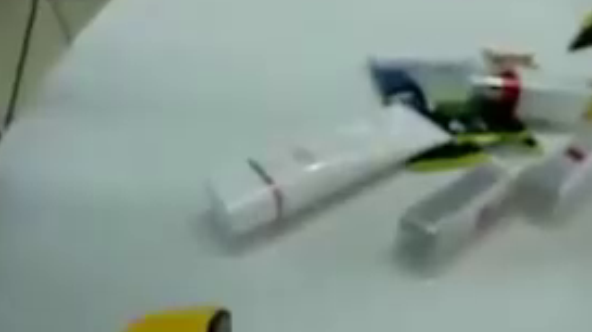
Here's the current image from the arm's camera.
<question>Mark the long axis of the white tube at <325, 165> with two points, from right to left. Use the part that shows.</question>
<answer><440, 115> and <212, 215></answer>
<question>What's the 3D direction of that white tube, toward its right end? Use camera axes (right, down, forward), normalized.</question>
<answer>(0.80, -0.33, 0.50)</answer>
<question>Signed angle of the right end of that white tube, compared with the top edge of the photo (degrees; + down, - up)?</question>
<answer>-24</answer>
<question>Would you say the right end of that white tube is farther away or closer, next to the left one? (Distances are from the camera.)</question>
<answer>Farther away</answer>
